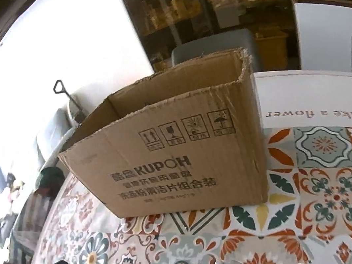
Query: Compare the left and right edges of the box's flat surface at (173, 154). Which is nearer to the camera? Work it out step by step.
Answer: Normal (right, down, forward): [-0.25, 0.59, -0.77]
Result: The right edge
